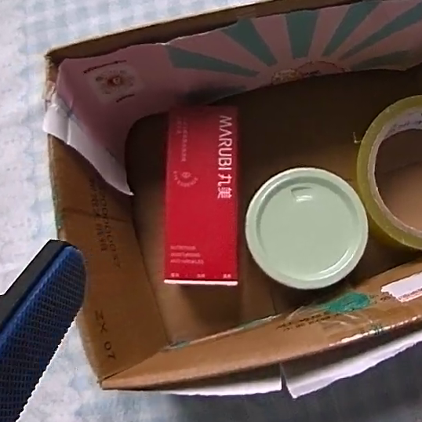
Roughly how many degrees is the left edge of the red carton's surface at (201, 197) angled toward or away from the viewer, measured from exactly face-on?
11° away

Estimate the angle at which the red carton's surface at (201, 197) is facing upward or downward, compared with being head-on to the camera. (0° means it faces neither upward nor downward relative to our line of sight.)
10° up

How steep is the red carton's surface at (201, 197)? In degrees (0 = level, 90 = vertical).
2°

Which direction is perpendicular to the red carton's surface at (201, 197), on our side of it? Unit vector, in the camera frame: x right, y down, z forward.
[-0.17, -0.15, -0.98]

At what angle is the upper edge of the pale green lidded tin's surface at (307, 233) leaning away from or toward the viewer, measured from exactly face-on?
5° away

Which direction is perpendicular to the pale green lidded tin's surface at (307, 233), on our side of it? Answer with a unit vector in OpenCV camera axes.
[-0.07, -0.13, -0.99]

